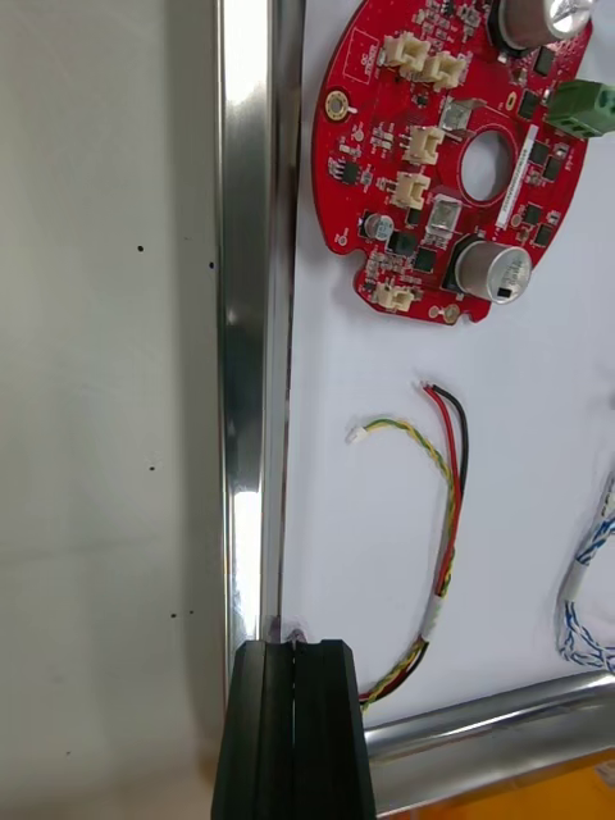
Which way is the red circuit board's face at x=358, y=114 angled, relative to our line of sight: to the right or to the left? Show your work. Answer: Normal (right, down, forward): [0.35, 0.44, -0.83]
Result: to the right
